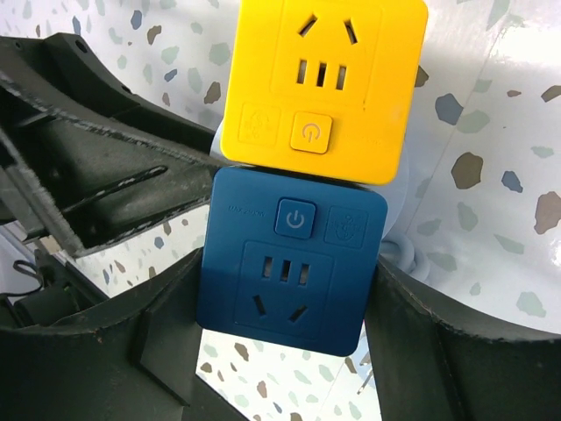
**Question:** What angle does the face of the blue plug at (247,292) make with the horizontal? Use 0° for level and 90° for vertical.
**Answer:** 30°

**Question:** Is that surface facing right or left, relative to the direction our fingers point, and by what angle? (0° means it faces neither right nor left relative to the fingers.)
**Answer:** 5° left

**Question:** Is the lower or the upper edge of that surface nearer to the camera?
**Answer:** The upper edge

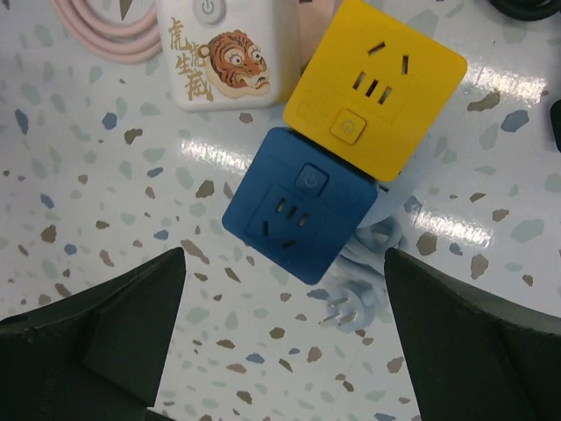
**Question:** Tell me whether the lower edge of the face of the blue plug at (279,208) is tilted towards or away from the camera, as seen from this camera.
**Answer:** Away from the camera

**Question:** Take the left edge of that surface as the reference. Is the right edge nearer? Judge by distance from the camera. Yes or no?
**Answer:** Yes

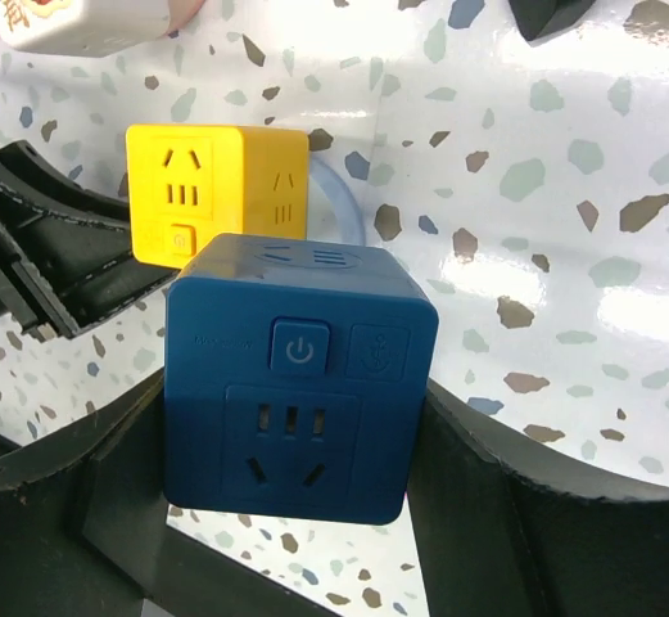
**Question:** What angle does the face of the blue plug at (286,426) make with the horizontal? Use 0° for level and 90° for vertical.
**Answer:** 27°

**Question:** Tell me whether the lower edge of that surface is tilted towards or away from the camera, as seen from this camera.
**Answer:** Away from the camera

